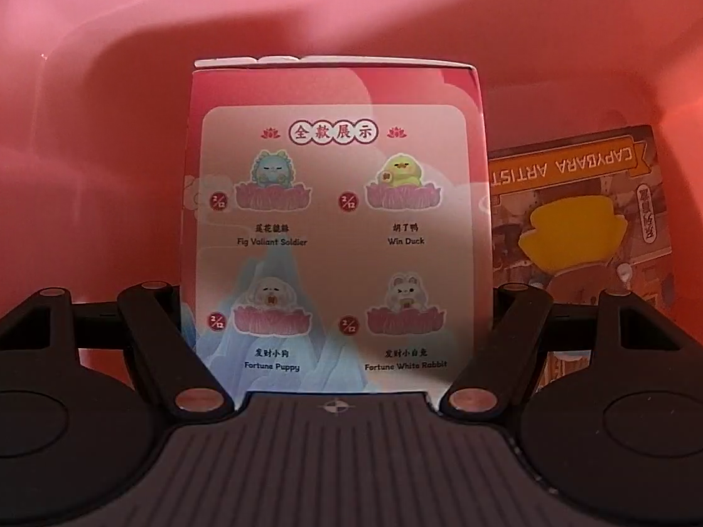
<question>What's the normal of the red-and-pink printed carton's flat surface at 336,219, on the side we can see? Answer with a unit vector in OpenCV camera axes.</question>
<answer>[0.01, 0.08, -1.00]</answer>
